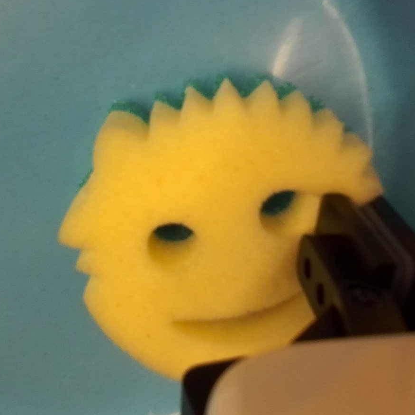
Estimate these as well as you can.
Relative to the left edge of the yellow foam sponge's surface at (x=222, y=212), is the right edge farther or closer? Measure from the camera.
Farther.
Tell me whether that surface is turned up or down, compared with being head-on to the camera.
Down.
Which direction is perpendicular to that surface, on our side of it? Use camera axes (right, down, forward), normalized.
[0.11, 0.36, -0.93]
